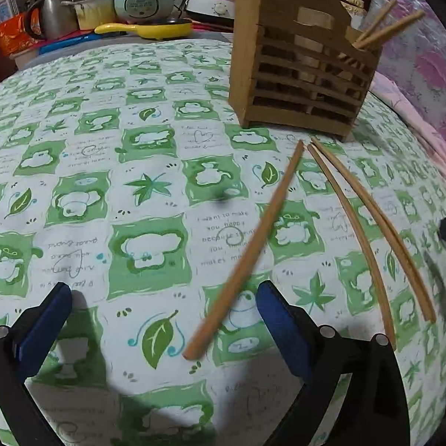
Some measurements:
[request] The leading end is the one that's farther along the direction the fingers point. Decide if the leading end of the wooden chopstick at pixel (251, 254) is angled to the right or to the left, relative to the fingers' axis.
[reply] right
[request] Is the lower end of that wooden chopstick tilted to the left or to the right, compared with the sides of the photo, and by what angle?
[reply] 28° left
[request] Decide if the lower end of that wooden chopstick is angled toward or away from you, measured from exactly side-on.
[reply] toward
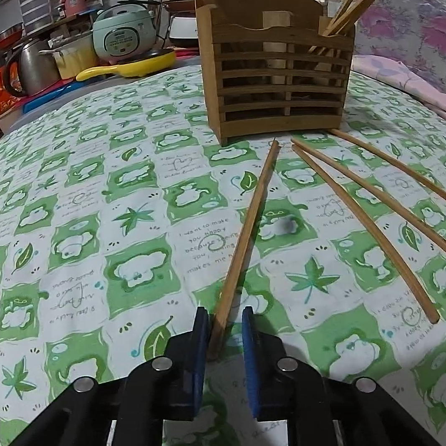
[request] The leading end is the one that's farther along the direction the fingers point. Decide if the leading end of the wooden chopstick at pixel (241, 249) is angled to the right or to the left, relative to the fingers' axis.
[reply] right
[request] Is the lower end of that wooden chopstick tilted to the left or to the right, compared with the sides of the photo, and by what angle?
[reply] 17° left
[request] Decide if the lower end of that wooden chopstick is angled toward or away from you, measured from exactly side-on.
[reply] toward
